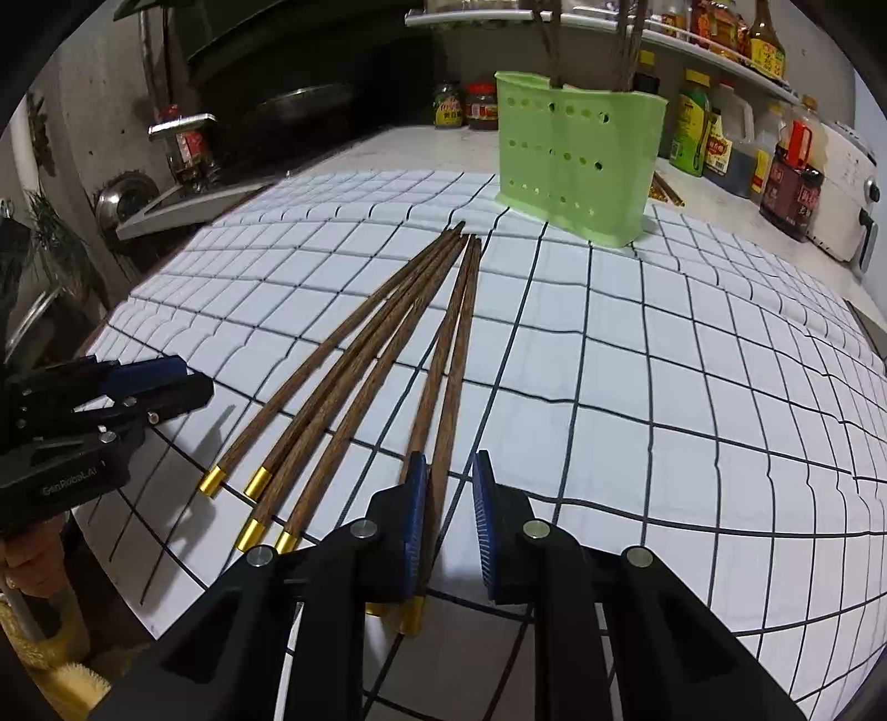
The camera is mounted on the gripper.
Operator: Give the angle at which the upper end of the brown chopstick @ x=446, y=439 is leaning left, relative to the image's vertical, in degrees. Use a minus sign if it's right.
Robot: -9
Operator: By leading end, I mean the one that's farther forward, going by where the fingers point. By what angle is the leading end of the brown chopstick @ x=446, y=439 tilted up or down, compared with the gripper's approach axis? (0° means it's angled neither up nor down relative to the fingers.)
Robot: up by 36 deg
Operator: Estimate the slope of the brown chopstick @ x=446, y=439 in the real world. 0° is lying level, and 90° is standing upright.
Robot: 0 deg
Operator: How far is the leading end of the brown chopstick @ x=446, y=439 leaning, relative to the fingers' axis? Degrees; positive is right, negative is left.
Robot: 10
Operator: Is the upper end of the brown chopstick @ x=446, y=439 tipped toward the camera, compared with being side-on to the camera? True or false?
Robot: false
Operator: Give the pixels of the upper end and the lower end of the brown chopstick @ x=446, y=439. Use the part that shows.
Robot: x=478, y=239 and x=412, y=637
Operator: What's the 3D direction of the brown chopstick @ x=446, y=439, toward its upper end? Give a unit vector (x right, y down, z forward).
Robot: [0.15, -0.74, 0.66]
